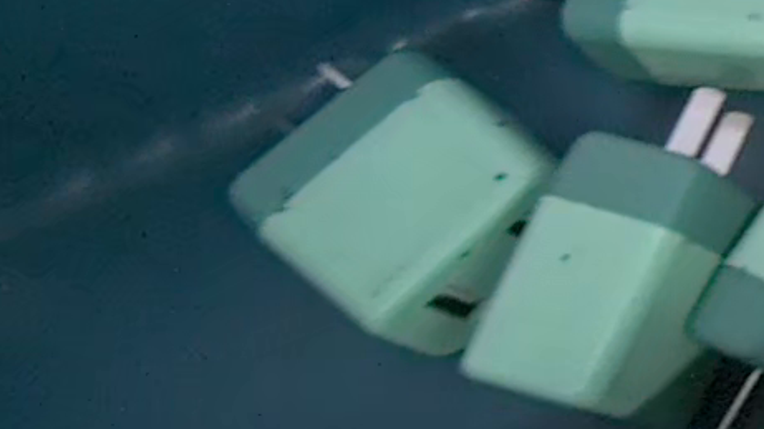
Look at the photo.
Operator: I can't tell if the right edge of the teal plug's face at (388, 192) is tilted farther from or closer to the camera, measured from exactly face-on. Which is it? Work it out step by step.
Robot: Normal (right, down, forward): x=-0.57, y=-0.31, z=-0.76
Result: Closer to the camera
